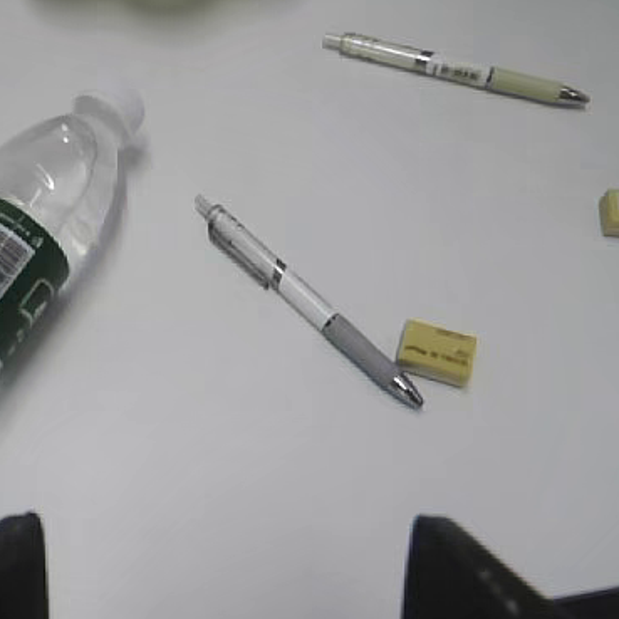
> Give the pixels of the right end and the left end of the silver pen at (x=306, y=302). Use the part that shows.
(x=421, y=405) and (x=194, y=202)
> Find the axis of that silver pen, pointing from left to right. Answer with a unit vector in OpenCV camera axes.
(0.71, 0.65, -0.28)
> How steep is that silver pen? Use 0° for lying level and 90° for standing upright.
0 deg
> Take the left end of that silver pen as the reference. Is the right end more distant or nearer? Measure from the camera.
nearer
